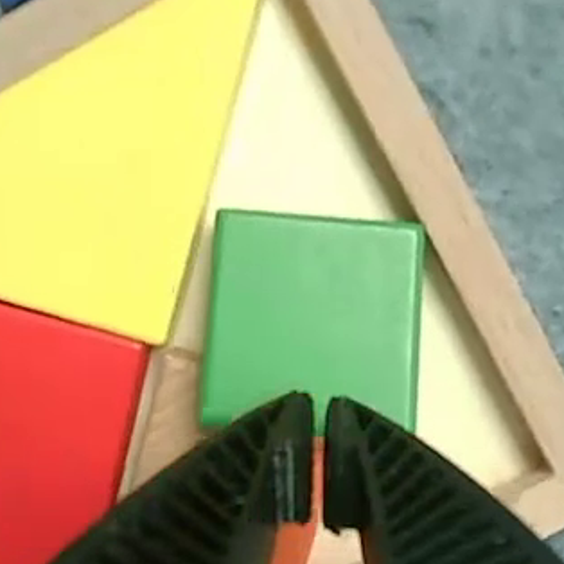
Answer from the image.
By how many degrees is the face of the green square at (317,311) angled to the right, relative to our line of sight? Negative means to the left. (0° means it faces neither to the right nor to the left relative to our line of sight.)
-1
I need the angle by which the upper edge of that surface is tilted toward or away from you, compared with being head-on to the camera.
4 deg toward
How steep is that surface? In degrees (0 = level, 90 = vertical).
5 deg
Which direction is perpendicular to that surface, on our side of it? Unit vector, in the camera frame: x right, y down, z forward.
x=-0.06, y=0.04, z=-1.00
